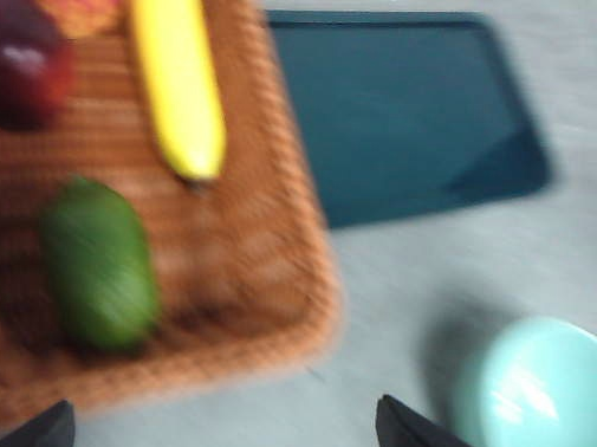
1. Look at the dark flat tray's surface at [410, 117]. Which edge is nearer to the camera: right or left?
Left
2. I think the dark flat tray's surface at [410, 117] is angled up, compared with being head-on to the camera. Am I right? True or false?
True
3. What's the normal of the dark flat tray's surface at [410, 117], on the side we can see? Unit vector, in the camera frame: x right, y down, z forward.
(0.41, -0.37, -0.83)
